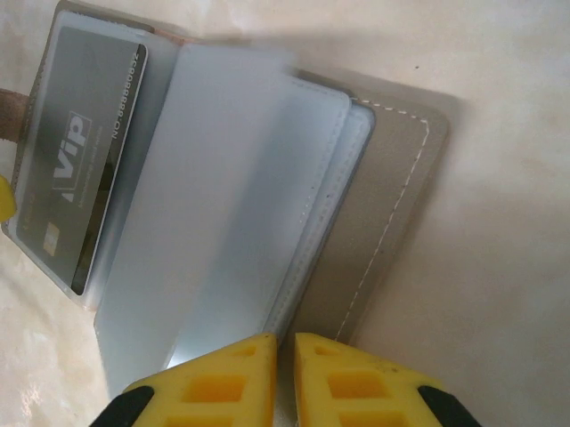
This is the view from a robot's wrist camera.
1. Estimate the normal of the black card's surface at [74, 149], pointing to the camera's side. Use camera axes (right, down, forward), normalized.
x=-0.49, y=-0.02, z=-0.87
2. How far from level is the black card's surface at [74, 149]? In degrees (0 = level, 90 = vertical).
4°
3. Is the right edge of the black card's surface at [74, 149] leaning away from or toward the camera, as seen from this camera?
toward
